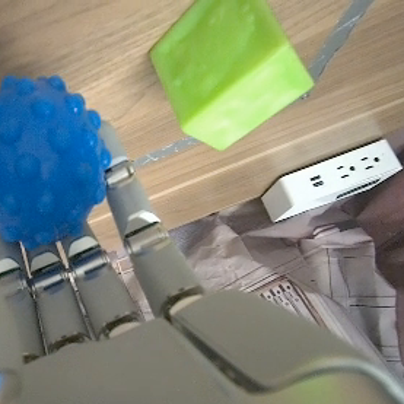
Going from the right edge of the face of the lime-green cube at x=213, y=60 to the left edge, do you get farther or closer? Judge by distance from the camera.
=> Farther
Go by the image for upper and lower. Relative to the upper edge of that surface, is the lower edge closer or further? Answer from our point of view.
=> Closer
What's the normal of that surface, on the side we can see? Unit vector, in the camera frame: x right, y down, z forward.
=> [-0.39, -0.14, -0.91]
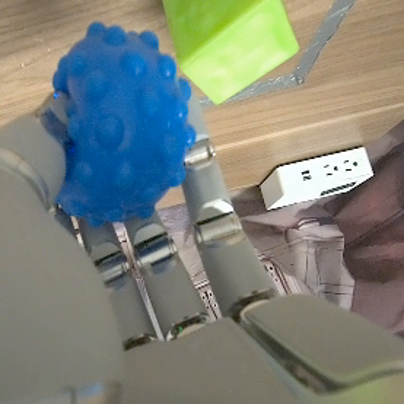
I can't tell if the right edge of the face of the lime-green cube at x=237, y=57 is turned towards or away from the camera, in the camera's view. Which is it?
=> Away from the camera
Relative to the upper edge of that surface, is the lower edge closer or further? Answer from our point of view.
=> Further
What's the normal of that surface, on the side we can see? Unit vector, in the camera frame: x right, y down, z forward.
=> [0.25, 0.91, -0.33]
